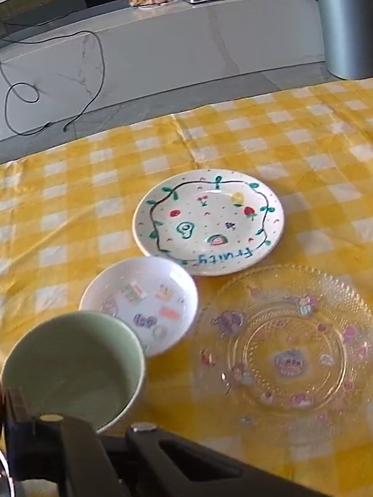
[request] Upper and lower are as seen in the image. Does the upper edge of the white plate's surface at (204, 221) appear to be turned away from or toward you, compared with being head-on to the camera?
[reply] away
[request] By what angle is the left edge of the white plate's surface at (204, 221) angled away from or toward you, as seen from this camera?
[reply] away by 7 degrees
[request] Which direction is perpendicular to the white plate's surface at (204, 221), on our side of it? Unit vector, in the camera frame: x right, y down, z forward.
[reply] [-0.10, -0.70, -0.71]
